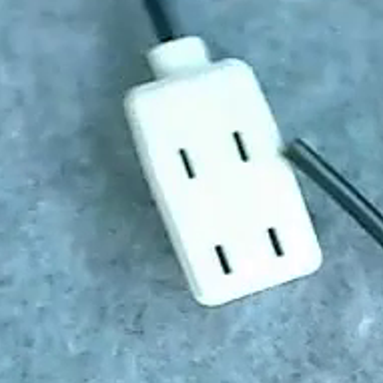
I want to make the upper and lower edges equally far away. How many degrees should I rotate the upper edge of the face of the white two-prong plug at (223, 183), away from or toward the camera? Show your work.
Normal (right, down, forward): x=-0.03, y=-0.01, z=-1.00
Result: Turn it toward the camera by 1°.
